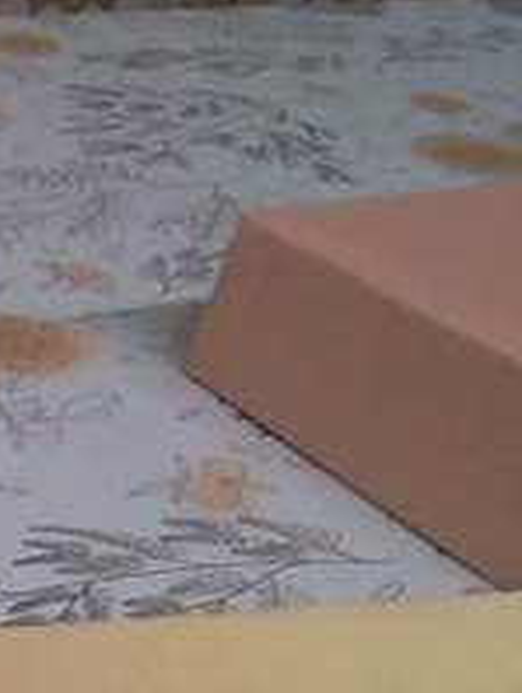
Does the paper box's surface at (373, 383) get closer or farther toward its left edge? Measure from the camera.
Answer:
farther
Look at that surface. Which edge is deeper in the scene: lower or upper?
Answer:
the lower edge
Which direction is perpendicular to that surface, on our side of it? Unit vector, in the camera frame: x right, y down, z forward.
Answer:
(-0.70, 0.10, -0.71)
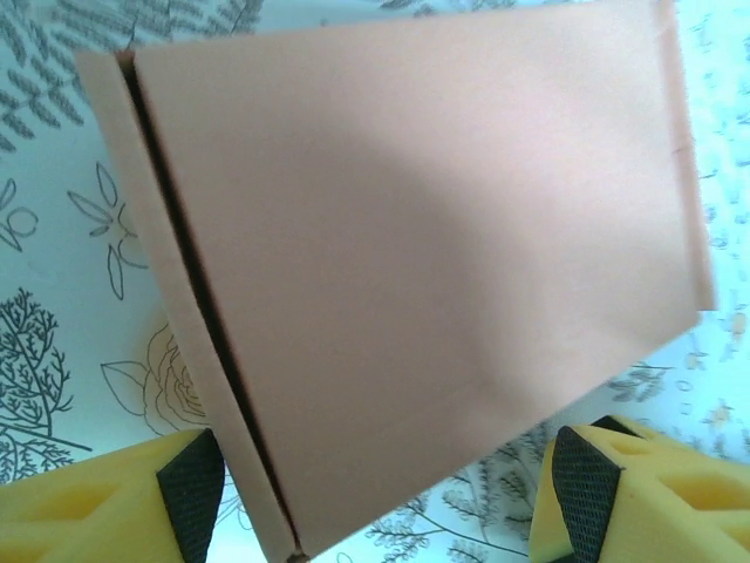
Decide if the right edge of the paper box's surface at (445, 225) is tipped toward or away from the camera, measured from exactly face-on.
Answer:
away from the camera
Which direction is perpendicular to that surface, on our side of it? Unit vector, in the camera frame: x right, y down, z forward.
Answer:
(0.43, 0.01, -0.90)
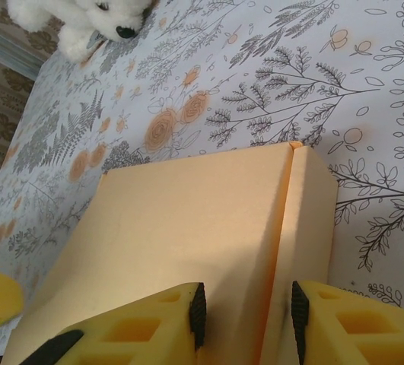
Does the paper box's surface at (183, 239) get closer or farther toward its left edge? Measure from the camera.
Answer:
farther
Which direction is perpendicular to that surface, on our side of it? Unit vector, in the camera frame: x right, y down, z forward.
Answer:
(-0.62, -0.48, -0.62)
